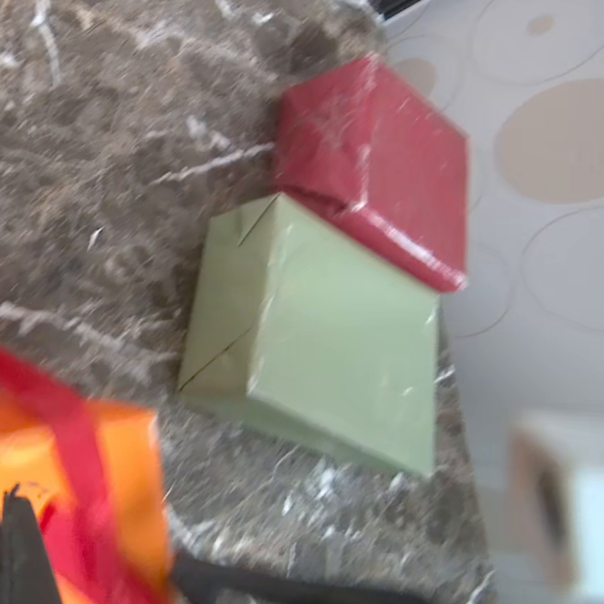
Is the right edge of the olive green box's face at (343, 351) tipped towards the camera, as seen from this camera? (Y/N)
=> N
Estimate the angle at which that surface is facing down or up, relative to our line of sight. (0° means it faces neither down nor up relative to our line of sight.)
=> Up by 4 degrees.
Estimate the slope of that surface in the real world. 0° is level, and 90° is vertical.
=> 2 degrees.
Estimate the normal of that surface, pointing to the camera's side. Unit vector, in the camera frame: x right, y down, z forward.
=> x=0.80, y=-0.10, z=-0.60
